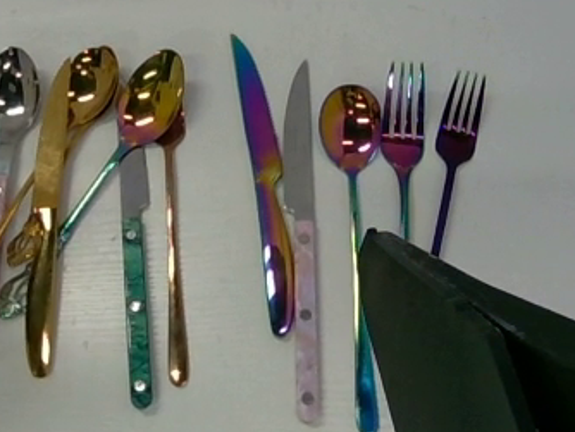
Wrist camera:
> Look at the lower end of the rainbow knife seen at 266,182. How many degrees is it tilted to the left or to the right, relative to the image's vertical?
Right by 8 deg
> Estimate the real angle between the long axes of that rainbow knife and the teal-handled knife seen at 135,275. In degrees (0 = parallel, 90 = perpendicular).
1 deg
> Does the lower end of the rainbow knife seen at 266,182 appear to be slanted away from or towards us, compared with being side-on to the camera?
Towards
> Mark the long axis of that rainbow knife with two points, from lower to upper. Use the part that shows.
288,335 and 245,33
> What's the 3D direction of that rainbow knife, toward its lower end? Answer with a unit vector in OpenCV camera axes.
[0.13, 0.92, -0.38]
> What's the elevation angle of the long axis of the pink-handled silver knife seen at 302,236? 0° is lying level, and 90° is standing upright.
1 deg
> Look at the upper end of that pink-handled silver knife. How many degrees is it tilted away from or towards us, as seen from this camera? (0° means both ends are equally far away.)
Away by 22 deg
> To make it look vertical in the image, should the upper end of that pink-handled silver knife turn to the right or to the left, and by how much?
Turn it right by 3 deg
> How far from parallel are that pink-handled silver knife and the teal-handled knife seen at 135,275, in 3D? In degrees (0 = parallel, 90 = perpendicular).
7 deg
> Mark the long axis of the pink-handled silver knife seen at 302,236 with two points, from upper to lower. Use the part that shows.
294,61 and 310,422
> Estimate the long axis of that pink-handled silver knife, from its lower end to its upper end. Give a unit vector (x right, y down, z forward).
[-0.03, -0.93, 0.38]
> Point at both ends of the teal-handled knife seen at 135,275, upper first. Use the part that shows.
130,149 and 140,408
